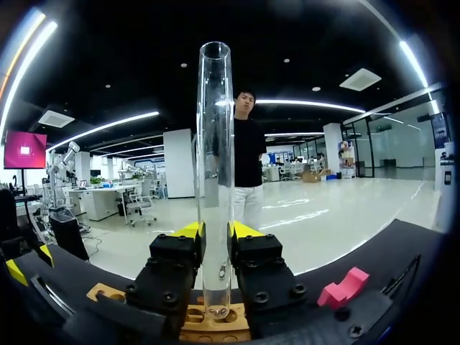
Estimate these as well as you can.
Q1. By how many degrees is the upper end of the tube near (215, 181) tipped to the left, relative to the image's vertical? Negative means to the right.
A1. 1

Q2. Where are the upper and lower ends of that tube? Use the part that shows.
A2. (214, 42) and (220, 318)

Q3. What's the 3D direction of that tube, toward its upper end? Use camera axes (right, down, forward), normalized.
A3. x=-0.01, y=-1.00, z=-0.05

